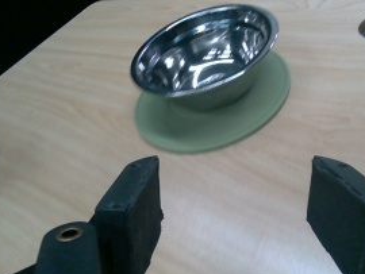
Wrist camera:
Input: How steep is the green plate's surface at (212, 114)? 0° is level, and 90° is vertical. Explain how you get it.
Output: Normal (right, down, forward): (-0.36, -0.66, -0.66)
Up: (-0.35, -0.66, -0.66)
Result: 0 degrees.
